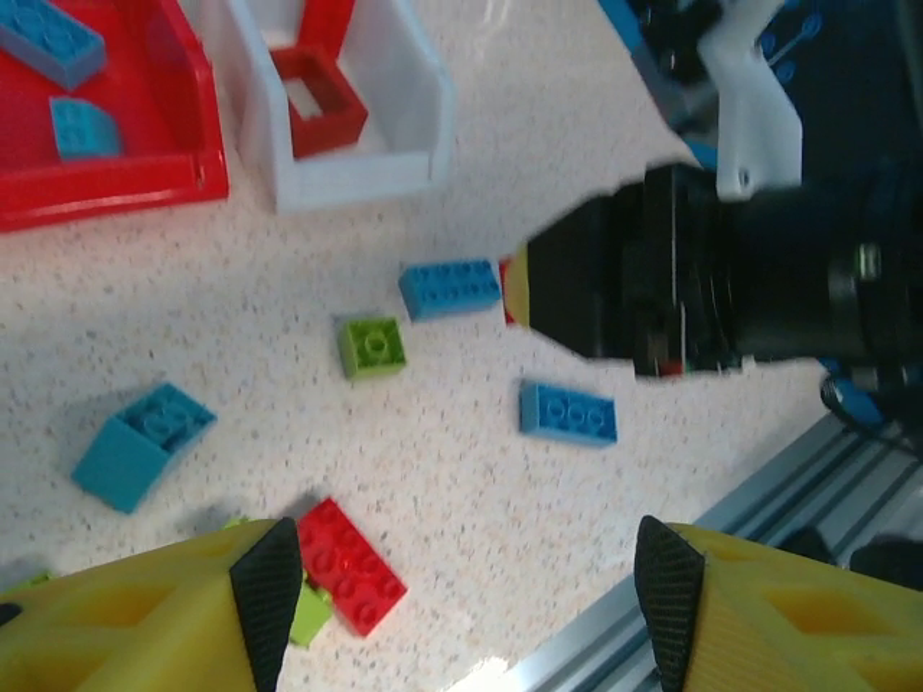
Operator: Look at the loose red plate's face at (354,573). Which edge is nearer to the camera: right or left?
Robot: Left.
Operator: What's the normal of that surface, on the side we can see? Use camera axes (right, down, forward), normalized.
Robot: (0.41, -0.38, -0.83)
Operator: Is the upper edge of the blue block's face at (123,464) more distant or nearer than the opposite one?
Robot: Nearer.
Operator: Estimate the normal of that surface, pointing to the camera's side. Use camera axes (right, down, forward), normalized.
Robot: (-0.05, 0.26, -0.97)
